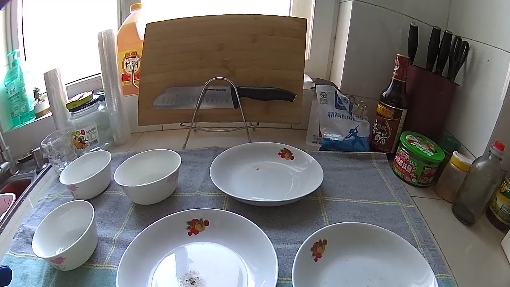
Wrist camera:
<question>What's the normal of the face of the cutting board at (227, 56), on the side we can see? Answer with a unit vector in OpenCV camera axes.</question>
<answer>x=-0.01, y=0.04, z=-1.00</answer>
